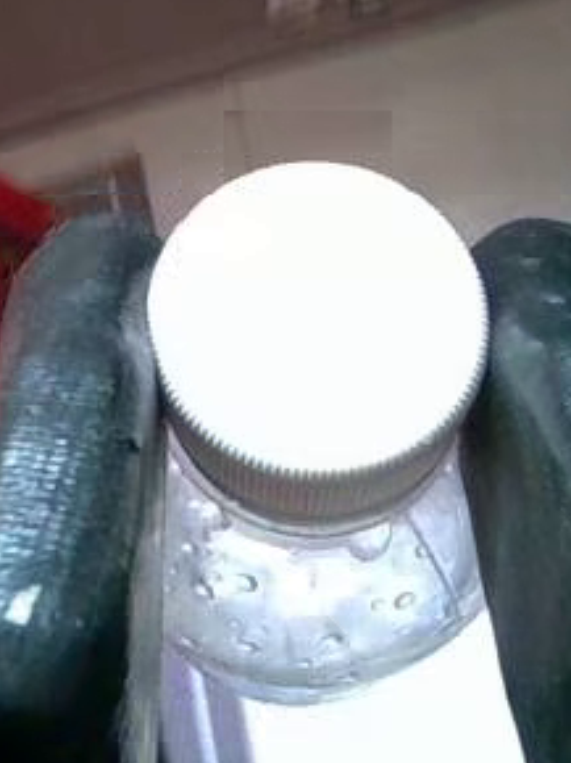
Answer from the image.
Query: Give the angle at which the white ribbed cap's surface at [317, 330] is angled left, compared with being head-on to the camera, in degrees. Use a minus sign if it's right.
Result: 0
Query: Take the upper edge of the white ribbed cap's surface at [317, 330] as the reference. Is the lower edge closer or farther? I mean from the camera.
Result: closer
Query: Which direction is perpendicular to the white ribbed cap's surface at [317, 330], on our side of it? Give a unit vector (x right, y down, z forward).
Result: [-0.03, -0.45, -0.89]
